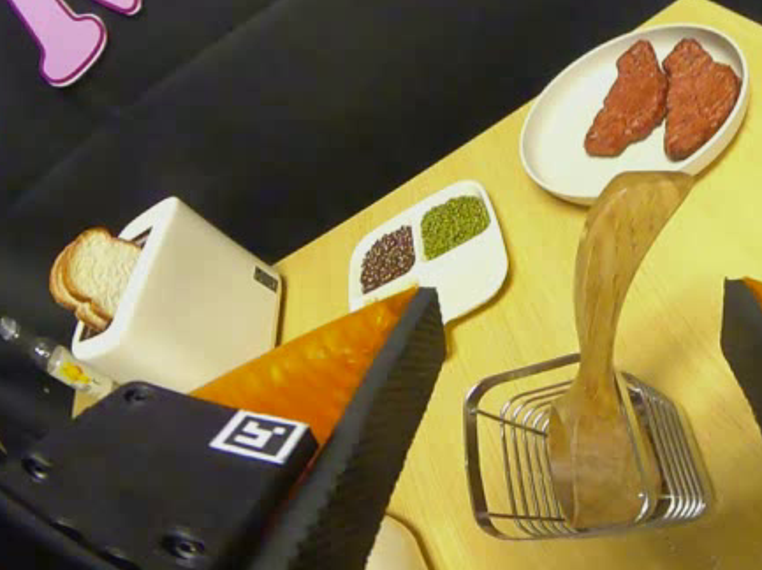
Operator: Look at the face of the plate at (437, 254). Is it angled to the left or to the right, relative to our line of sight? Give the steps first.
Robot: Normal (right, down, forward): [-0.65, -0.50, -0.57]
Result: left
